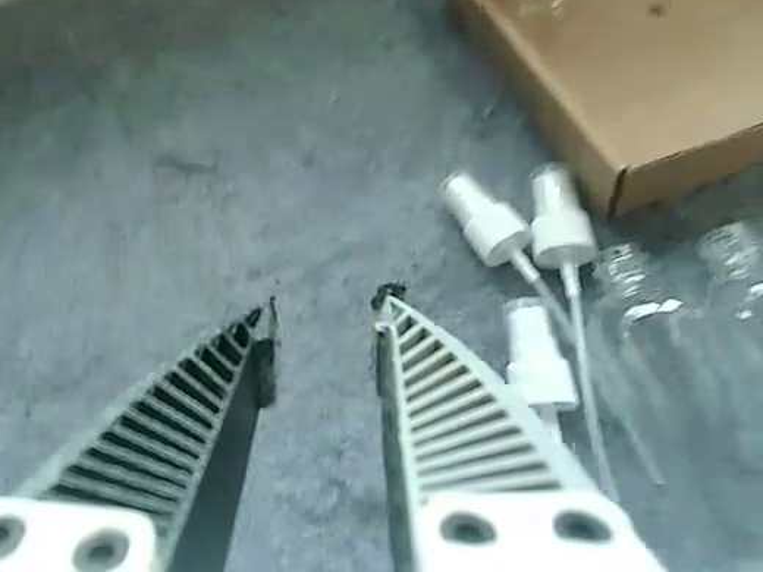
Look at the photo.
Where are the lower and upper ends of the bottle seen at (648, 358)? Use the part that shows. (679, 482) and (618, 245)
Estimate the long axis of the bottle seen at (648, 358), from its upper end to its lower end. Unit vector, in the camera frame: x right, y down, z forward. [0.07, 0.93, -0.36]
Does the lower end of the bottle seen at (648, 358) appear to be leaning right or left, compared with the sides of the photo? Right
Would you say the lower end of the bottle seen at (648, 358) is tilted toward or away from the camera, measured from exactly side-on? Toward
